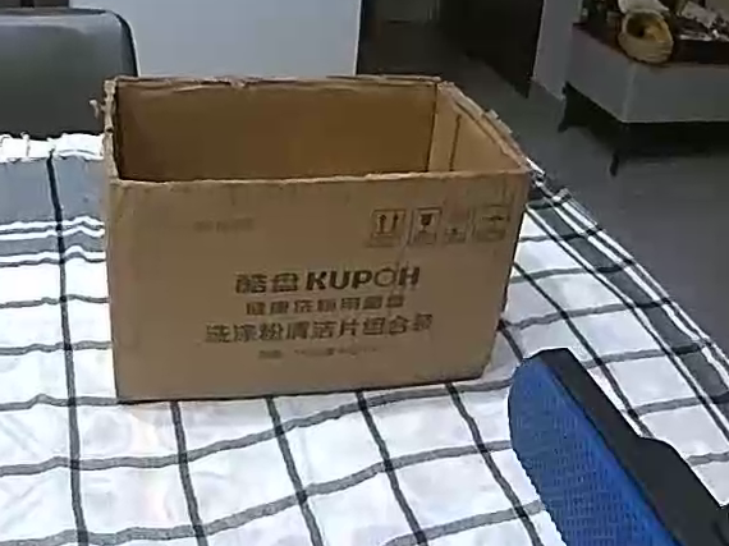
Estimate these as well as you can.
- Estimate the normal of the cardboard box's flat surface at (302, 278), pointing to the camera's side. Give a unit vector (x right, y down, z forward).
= (0.25, 0.57, -0.78)
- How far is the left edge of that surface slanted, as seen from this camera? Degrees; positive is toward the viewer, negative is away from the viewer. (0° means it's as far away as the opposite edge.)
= 13
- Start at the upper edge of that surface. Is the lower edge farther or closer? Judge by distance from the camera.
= farther
